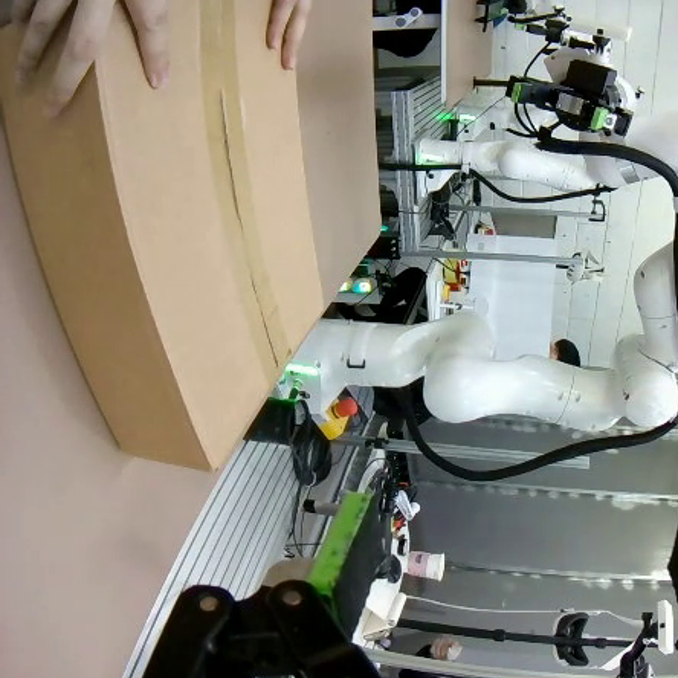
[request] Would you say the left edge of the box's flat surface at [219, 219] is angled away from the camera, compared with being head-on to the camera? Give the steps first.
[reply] Normal (right, down, forward): (0.93, 0.07, -0.37)
Result: no
